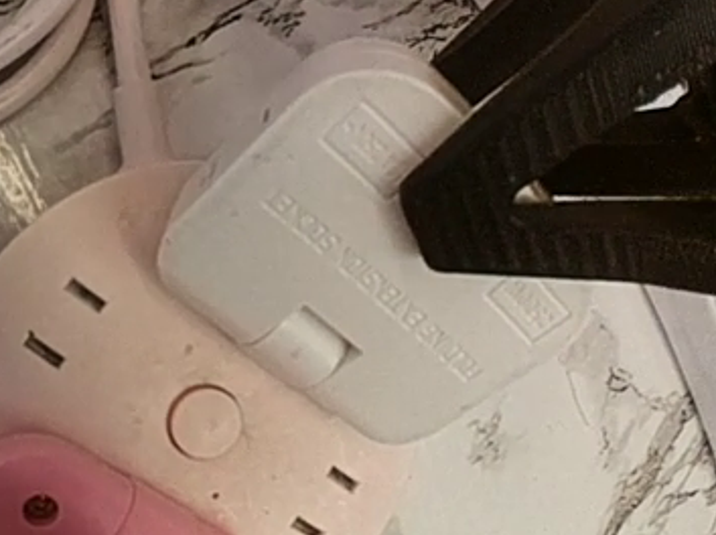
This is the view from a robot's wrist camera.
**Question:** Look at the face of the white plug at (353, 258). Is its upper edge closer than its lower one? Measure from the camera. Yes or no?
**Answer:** yes

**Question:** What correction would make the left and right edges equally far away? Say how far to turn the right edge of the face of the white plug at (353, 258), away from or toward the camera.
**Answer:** turn it 1 degree toward the camera

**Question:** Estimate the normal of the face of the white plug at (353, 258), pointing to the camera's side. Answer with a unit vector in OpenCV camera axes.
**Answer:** (0.02, 0.57, -0.82)

